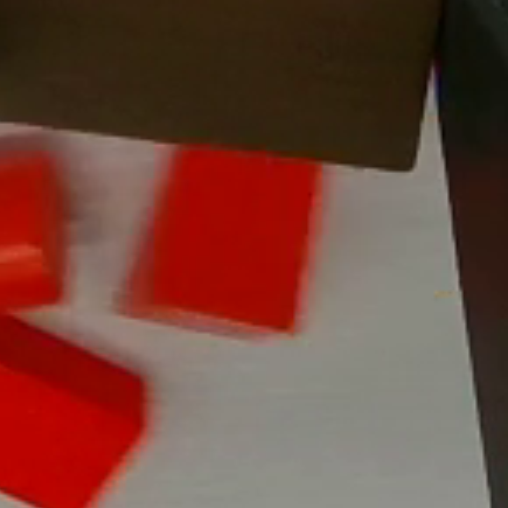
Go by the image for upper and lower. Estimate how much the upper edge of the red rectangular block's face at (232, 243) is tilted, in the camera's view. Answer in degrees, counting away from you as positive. 2
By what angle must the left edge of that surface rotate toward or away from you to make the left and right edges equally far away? turn it away from me by 16 deg
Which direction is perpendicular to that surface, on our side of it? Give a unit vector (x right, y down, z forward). [0.29, -0.03, -0.96]
